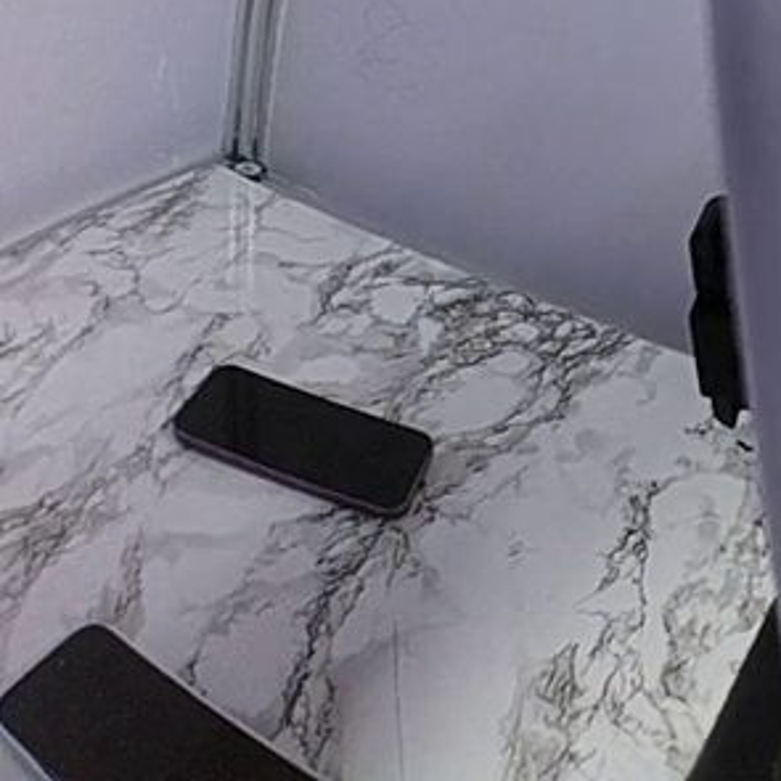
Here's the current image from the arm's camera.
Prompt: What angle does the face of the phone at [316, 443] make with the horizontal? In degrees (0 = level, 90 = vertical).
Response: 2 deg.

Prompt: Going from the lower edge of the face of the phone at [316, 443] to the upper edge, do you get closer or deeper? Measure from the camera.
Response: Deeper.

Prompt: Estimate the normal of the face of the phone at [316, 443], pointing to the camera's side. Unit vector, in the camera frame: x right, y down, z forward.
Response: [0.08, -0.78, -0.62]

